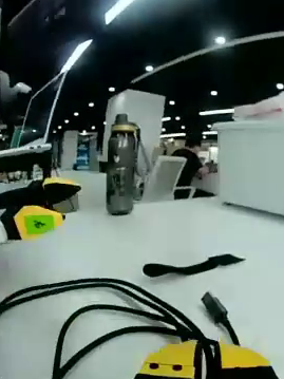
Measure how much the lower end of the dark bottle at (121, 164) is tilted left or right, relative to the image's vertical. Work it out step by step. Ends: lower (121, 214); upper (124, 114)
Result: 2° left
